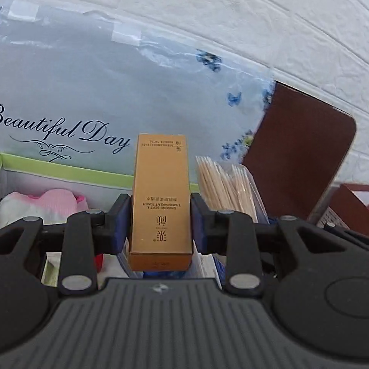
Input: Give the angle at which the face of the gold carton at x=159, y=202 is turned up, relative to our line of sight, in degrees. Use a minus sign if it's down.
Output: 27
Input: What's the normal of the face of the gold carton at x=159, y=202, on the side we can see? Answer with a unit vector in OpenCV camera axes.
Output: [0.08, -0.50, -0.86]
